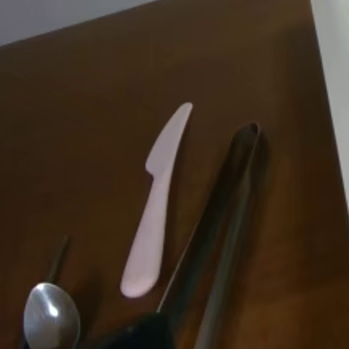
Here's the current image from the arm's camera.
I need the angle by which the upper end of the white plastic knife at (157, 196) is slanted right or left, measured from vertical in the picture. Right by 11°.
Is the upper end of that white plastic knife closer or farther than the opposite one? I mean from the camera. Farther.
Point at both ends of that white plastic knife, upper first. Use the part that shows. (176, 100) and (137, 297)
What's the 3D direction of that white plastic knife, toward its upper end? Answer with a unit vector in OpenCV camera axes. (0.10, -0.68, 0.72)
